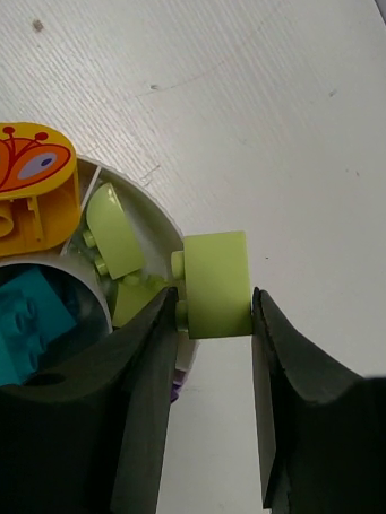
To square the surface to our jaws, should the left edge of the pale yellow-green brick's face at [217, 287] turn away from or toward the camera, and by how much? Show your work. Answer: Normal (right, down, forward): (-0.07, -0.11, -0.99)
Line between the fingertips: (1.00, 0.01, -0.09)
Result: turn it 1 degree away from the camera
